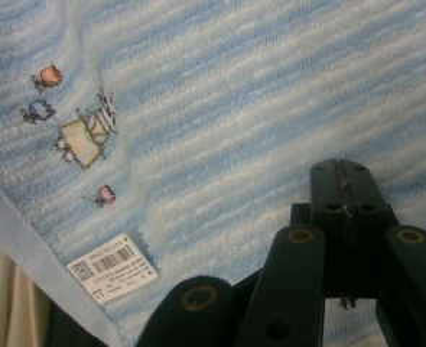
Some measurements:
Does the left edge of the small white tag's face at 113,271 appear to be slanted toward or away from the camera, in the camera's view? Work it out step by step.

Normal (right, down, forward): (-0.33, -0.01, -0.94)
Result: away from the camera

